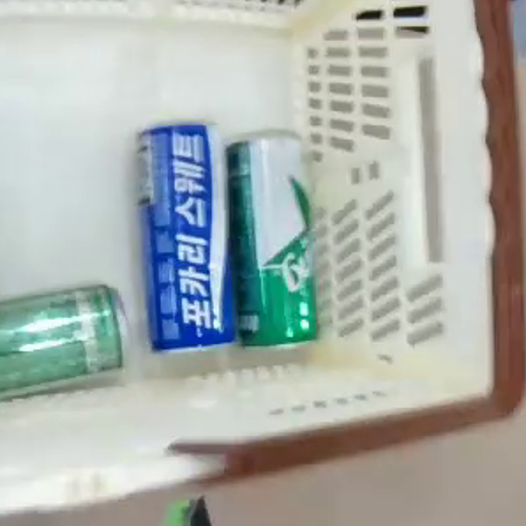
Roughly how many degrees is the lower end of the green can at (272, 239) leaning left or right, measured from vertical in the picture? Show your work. Ends: lower (279, 346); upper (266, 132)
Result: 4 deg right
